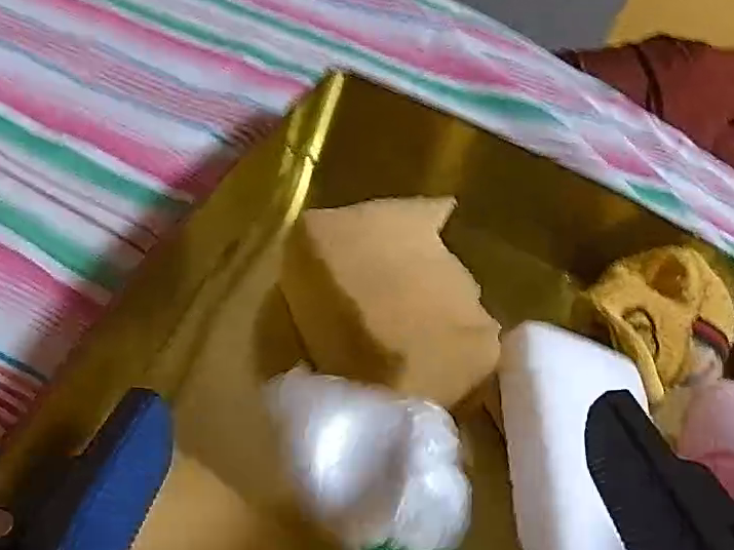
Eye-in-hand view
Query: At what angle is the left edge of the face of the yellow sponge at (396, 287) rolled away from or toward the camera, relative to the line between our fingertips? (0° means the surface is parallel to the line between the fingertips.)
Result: Toward by 12 deg
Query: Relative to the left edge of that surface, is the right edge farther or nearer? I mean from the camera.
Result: Farther
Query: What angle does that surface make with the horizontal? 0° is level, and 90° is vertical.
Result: 6 deg
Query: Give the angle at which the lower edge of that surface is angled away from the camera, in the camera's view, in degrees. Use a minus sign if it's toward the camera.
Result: -37
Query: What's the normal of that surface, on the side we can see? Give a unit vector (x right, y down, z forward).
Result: x=0.22, y=-0.59, z=-0.77
